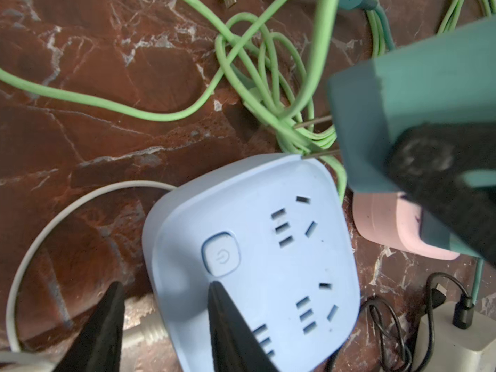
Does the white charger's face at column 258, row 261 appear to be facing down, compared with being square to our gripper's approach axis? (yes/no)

no

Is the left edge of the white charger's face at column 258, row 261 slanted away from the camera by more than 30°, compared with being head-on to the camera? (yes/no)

no

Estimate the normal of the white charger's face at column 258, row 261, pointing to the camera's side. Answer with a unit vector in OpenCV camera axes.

x=0.62, y=0.07, z=-0.78

